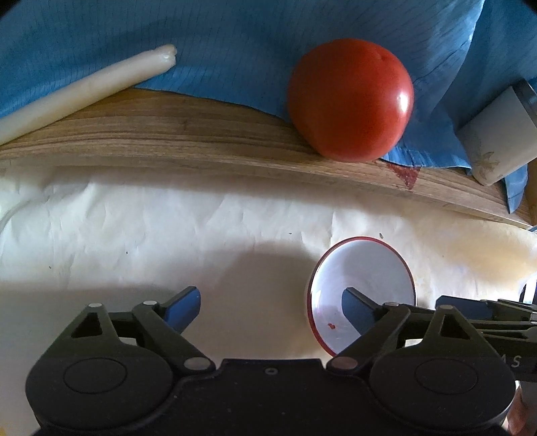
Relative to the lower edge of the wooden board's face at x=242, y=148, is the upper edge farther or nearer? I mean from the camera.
farther
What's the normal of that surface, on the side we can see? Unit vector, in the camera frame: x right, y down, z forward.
x=0.20, y=-0.27, z=-0.94
